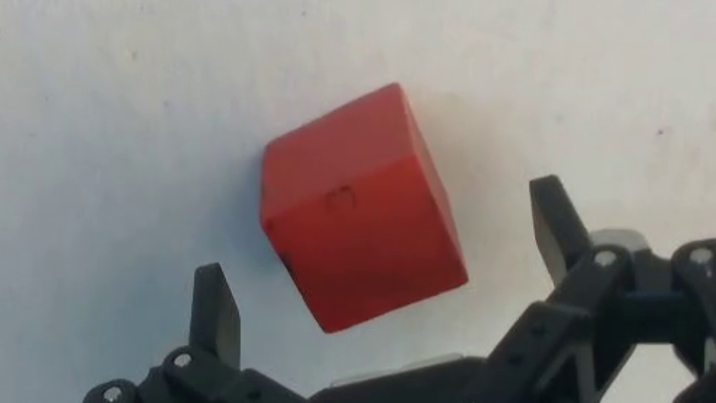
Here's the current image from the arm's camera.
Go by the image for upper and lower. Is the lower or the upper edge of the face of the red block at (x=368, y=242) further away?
The lower edge.
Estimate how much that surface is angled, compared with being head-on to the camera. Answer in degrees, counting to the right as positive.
5
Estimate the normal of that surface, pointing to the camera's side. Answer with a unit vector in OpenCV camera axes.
x=0.06, y=0.50, z=-0.86
